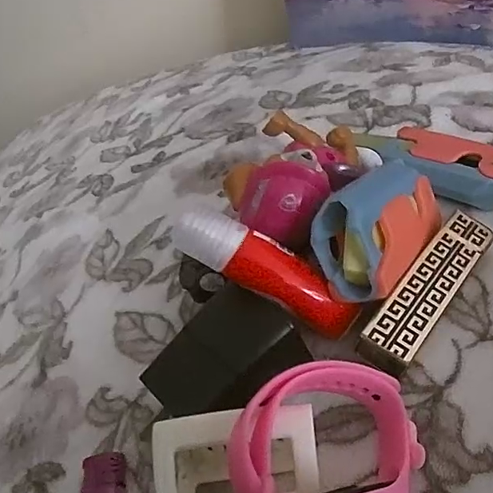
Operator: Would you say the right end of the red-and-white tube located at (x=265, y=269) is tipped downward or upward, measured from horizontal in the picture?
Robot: down
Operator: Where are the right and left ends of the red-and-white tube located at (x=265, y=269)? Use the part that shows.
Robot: (x=350, y=325) and (x=179, y=218)
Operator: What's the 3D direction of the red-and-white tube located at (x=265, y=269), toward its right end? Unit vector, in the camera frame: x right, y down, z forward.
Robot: (0.83, 0.55, -0.04)
